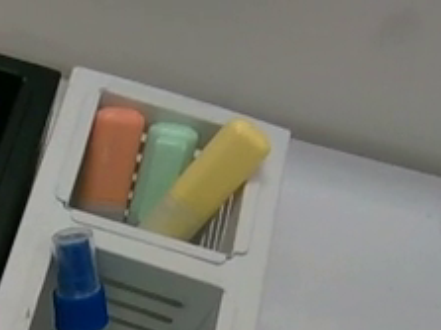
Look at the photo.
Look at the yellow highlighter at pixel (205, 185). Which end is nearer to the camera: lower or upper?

upper

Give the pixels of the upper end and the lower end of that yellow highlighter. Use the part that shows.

(259, 128) and (155, 238)

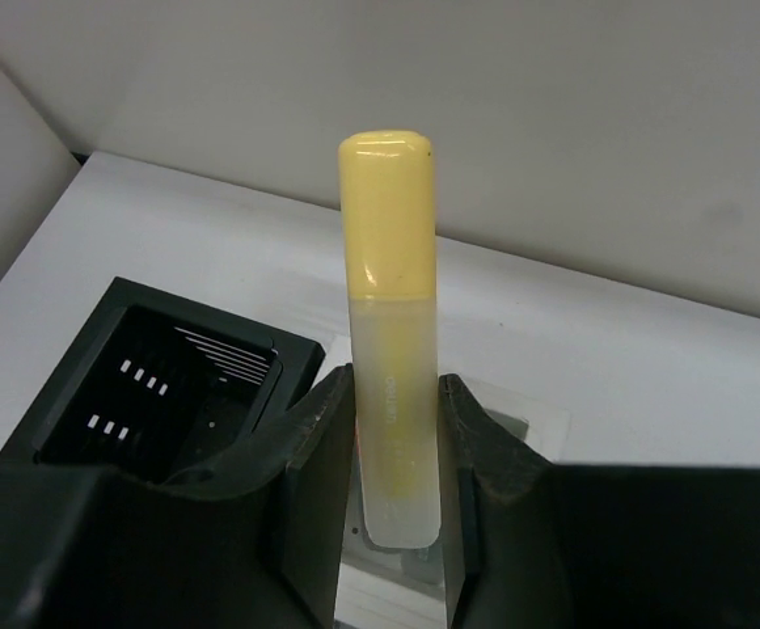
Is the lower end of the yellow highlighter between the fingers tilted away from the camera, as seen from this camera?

yes

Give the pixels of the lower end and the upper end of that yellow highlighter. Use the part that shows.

(403, 548) and (387, 132)

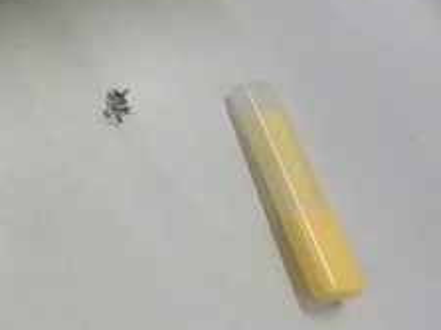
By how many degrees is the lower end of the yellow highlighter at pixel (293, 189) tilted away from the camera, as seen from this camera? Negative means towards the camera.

-18

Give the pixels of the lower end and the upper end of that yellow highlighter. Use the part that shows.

(341, 300) and (247, 84)

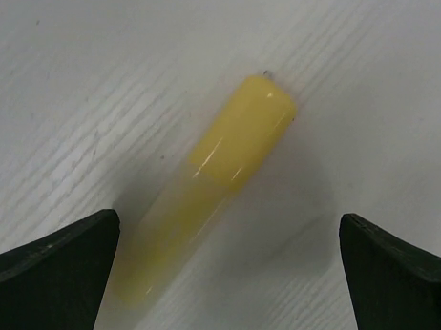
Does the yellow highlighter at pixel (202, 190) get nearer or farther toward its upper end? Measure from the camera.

nearer

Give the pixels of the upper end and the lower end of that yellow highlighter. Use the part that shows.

(278, 86) and (121, 301)

